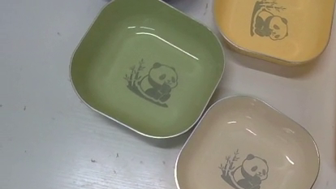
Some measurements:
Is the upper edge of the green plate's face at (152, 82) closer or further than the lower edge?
Further.
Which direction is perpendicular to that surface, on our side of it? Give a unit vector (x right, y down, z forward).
(-0.06, -0.38, -0.92)
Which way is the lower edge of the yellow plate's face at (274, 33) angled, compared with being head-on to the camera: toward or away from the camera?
Toward the camera.
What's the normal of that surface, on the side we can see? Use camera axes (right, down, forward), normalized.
(-0.06, -0.38, -0.92)
